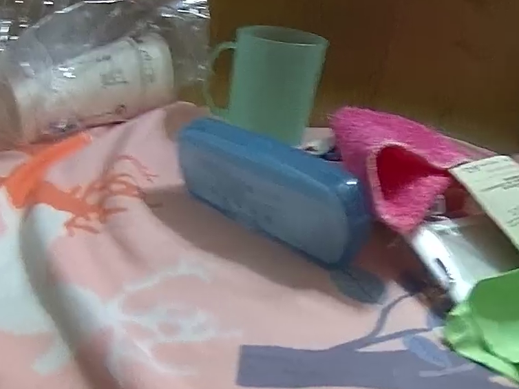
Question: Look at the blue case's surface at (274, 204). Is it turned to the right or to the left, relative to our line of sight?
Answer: Left.

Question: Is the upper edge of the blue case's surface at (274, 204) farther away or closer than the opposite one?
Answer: Closer.

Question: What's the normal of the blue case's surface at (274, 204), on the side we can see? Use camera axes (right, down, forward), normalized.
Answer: (-0.66, 0.52, -0.55)

